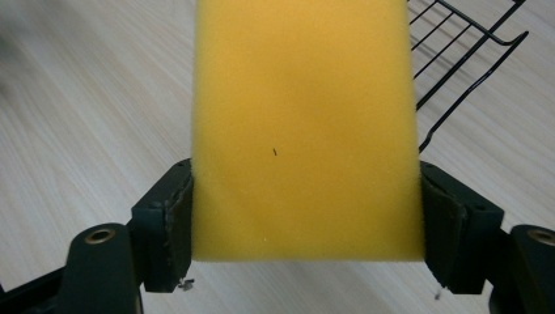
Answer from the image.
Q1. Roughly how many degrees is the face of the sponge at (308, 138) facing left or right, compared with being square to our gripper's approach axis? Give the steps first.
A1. Normal (right, down, forward): (-0.01, -0.09, -1.00)
Fingers: (-0.01, -0.30, 0.96)
Result: left by 1°

